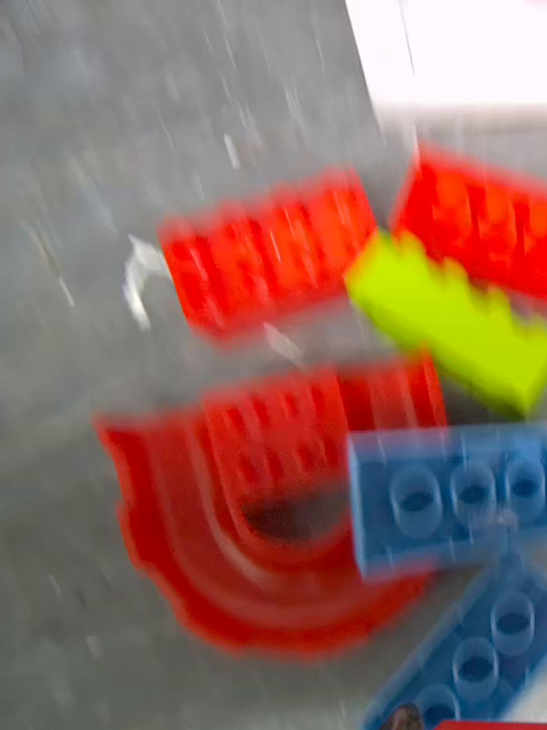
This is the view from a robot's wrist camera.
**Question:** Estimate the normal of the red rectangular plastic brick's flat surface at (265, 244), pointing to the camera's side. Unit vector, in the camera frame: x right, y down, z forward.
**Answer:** (-0.39, -0.28, -0.88)

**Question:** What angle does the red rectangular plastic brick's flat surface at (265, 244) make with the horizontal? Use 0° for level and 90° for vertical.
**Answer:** 1 degree.

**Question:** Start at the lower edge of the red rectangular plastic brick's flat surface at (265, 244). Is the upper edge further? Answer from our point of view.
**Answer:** Yes.

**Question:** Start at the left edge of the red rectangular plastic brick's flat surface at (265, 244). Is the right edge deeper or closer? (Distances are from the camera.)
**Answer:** Closer.

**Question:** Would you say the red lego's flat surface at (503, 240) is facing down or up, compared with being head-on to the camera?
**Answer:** Up.

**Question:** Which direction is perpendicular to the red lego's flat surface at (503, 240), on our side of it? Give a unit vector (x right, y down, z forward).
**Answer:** (-0.43, -0.17, -0.89)

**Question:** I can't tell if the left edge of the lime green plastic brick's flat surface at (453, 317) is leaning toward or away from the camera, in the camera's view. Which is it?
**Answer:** Away.

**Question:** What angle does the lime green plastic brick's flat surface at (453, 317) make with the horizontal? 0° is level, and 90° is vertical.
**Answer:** 1 degree.

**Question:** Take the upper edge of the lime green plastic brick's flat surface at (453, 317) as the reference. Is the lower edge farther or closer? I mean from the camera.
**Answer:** Closer.

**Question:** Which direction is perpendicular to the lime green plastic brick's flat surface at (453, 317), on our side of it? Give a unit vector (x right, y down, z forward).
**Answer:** (-0.41, -0.28, -0.87)

